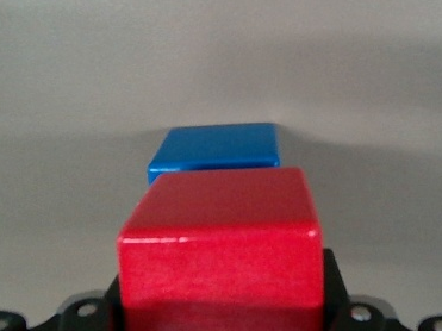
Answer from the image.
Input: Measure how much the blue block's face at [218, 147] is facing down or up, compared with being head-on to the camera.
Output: up by 70°
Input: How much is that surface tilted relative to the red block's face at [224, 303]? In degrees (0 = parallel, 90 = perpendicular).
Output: 84°
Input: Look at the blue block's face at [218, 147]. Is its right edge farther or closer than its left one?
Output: closer
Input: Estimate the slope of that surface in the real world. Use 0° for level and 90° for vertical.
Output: 88°
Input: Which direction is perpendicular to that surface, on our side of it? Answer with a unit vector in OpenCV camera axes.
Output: (-0.07, -0.92, -0.38)
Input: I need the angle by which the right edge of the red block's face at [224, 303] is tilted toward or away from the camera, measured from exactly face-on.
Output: toward the camera by 3°
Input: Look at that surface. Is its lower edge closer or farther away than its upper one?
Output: farther away
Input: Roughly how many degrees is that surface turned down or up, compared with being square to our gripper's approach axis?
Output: down by 3°
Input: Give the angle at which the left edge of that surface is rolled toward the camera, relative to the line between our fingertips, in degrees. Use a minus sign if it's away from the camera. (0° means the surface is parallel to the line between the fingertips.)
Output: 2
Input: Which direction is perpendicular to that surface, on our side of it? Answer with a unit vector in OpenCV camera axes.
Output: (-0.06, 0.29, -0.96)
